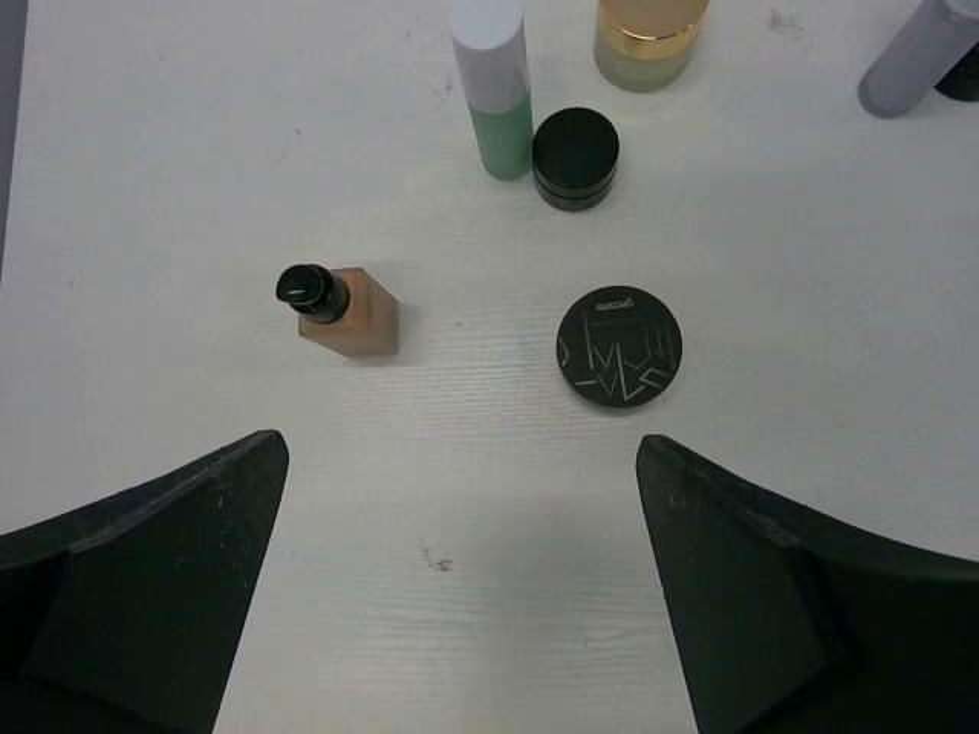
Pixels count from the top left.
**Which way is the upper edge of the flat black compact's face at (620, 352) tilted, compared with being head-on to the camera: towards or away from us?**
Away.

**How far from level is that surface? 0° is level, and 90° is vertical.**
0°.

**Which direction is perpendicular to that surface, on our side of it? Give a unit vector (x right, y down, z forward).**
(-0.11, -0.15, -0.98)

